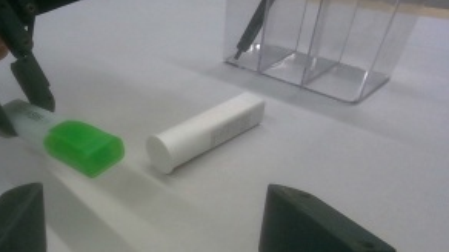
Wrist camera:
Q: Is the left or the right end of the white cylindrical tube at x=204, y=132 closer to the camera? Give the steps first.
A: Ends: left x=149, y=158; right x=264, y=103
Axis, right to left (right, down, forward): x=-0.67, y=0.32, z=-0.66
Result: Left
